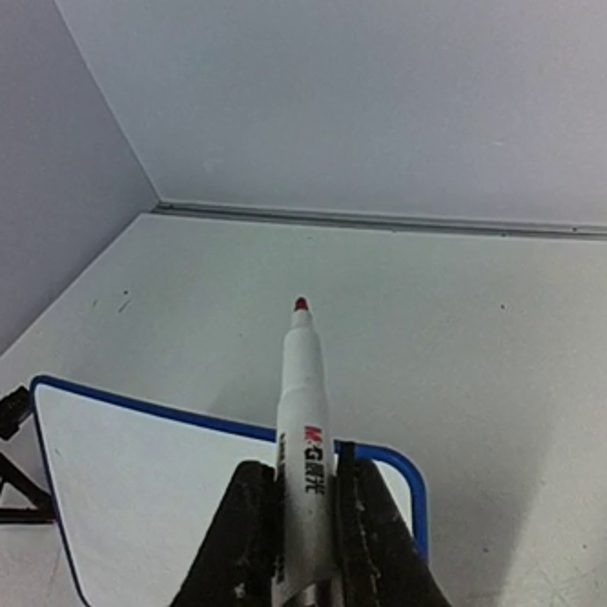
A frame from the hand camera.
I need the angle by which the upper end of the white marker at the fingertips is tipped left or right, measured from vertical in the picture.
0 degrees
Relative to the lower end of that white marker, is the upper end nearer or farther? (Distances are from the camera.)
farther
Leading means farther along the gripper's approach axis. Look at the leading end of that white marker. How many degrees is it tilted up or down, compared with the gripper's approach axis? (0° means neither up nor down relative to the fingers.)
down by 7 degrees
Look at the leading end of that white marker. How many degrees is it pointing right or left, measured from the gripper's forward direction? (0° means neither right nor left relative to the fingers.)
0 degrees
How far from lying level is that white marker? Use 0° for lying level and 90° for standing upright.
9 degrees
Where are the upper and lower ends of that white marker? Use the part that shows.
column 305, row 297 and column 305, row 606
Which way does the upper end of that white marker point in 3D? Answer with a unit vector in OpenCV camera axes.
[0.00, -0.53, 0.85]
